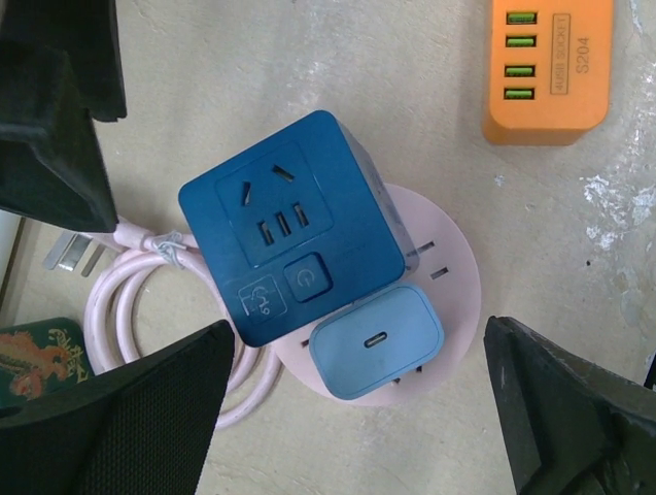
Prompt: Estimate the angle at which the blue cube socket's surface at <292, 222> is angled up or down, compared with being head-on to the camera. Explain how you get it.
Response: Normal (right, down, forward): (-0.25, 0.00, -0.97)
Result: up by 4 deg

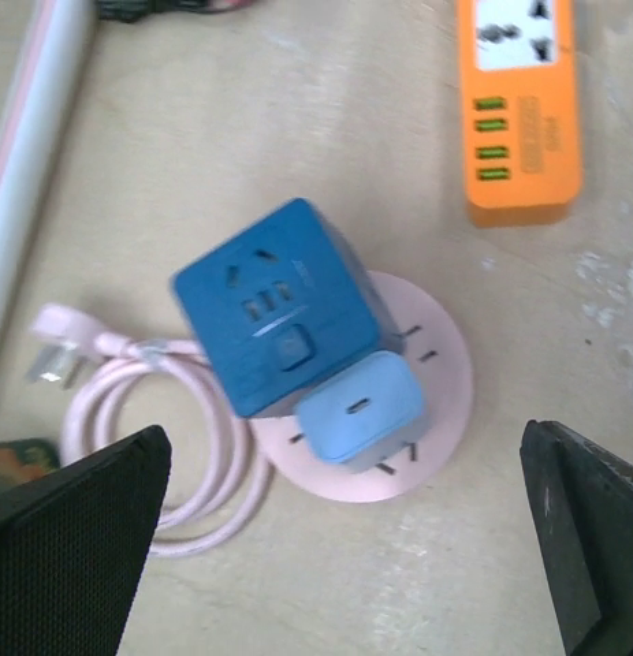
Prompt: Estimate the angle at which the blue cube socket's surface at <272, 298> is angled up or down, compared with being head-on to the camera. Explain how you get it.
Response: Normal (right, down, forward): (-0.27, -0.11, -0.96)
Result: up by 10 deg

